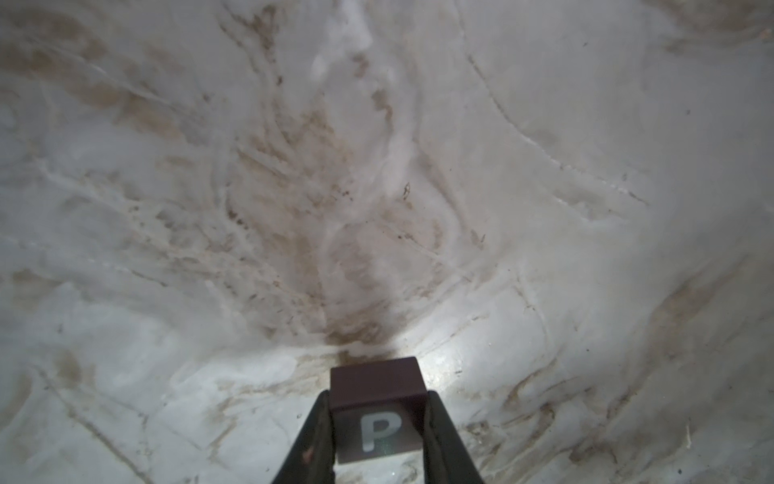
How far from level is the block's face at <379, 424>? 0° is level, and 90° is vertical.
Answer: 11 deg
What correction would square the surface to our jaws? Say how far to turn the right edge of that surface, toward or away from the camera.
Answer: Turn it toward the camera by 7 deg
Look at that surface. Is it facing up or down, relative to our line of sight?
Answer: Down
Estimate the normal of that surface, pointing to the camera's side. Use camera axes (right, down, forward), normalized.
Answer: [0.14, 0.34, -0.93]
